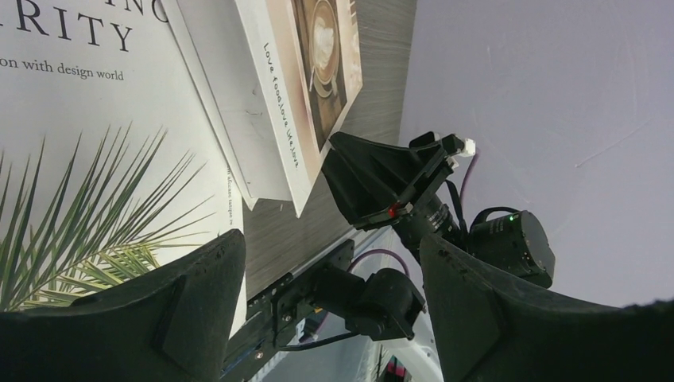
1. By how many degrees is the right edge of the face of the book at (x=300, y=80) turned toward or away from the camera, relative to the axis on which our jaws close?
73° away from the camera
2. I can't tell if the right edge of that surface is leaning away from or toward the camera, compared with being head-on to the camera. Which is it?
Away from the camera
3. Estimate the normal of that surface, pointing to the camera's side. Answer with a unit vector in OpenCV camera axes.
(0.96, 0.09, -0.28)
